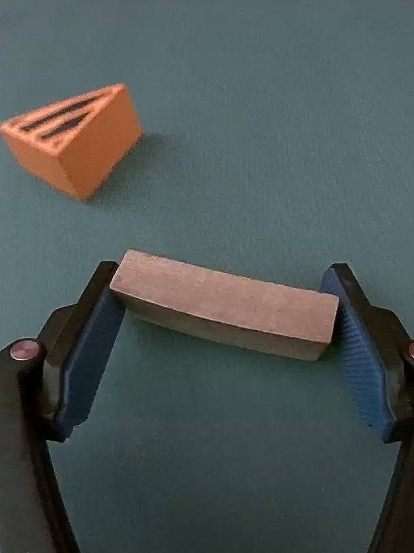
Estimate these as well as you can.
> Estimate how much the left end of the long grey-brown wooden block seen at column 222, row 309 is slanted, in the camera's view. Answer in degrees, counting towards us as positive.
-7
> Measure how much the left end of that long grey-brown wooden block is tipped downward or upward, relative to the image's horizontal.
14 degrees up
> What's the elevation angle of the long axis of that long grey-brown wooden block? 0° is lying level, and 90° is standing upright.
4 degrees
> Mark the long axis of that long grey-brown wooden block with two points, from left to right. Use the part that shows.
column 111, row 277 and column 334, row 333
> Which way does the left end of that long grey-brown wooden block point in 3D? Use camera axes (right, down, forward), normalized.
[-0.95, -0.24, 0.17]
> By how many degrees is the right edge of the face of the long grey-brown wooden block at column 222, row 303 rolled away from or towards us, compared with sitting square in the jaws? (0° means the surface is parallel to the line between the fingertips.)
3 degrees towards
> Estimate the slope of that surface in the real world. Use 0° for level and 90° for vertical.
5 degrees
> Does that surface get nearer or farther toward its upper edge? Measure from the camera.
farther
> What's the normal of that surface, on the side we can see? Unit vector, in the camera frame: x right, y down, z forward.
[-0.08, -0.37, -0.93]
